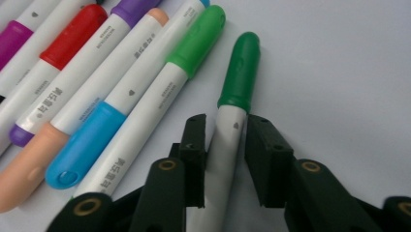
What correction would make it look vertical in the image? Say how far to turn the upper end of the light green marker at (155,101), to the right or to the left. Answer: Turn it left by 35 degrees
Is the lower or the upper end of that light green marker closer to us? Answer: Lower
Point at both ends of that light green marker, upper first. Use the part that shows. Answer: (220,8) and (86,202)
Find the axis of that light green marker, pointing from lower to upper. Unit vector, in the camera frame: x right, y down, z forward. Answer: (0.52, -0.83, 0.20)
